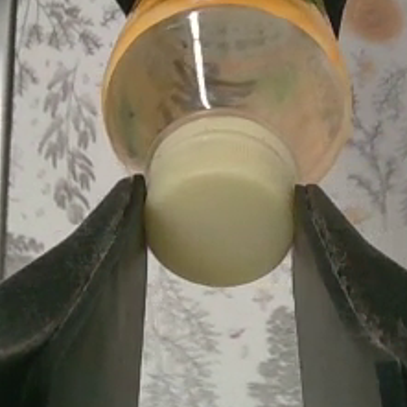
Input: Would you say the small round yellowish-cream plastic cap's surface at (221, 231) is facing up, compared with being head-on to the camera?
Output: no
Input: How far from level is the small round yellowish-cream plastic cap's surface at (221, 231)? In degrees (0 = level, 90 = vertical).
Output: 45°
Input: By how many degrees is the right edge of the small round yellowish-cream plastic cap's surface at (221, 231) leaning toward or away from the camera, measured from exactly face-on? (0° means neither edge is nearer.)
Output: 2° away
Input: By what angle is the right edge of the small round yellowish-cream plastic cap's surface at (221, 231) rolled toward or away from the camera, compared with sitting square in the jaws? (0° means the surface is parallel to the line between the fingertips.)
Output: 2° away
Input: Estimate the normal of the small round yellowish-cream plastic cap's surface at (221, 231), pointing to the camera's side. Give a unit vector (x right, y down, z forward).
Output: (0.00, 0.52, -0.86)
